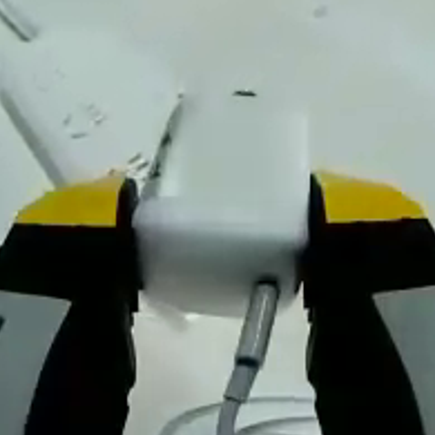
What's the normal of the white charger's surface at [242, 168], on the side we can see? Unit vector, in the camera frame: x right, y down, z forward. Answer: [0.13, -0.65, -0.75]
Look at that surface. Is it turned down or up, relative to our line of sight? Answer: Up.
